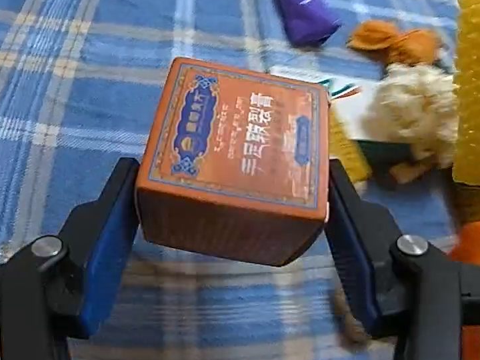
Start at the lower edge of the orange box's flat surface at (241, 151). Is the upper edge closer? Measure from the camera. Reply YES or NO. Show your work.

Normal (right, down, forward): x=0.16, y=-0.41, z=-0.90
Result: NO

